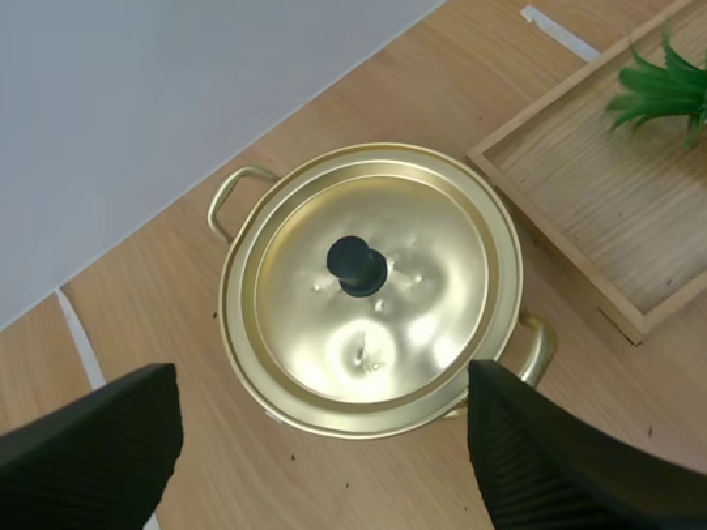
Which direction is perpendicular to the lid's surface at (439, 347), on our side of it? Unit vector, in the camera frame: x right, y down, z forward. (-0.30, -0.37, -0.88)
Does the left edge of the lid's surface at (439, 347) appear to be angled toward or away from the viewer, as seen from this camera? away
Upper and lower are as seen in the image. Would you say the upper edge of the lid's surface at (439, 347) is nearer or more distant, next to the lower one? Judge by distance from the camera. more distant
